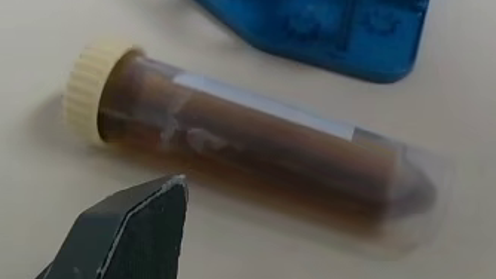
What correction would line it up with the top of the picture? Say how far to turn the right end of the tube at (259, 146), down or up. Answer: turn it up by 19 degrees
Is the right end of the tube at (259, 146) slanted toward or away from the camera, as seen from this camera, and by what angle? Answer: toward the camera by 9 degrees
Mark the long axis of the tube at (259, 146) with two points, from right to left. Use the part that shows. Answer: (442, 210) and (69, 80)
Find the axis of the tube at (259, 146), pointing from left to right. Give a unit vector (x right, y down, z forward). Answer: (0.93, 0.33, -0.17)
